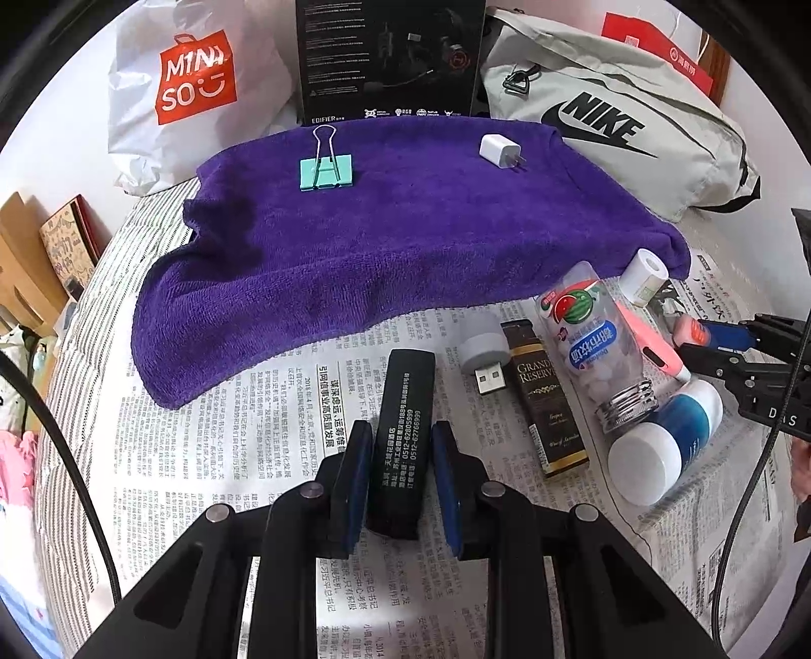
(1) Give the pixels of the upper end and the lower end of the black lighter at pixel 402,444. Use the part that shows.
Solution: 413,349 and 391,538
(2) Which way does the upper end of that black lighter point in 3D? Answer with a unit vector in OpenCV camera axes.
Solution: [0.11, -0.81, 0.57]
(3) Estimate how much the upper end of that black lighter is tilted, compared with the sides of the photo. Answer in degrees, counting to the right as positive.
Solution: 7
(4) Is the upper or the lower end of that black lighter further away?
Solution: the upper end
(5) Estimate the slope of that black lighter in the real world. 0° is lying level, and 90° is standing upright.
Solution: 2°
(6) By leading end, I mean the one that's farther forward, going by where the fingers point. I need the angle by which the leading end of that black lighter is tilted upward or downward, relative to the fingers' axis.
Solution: 44° upward
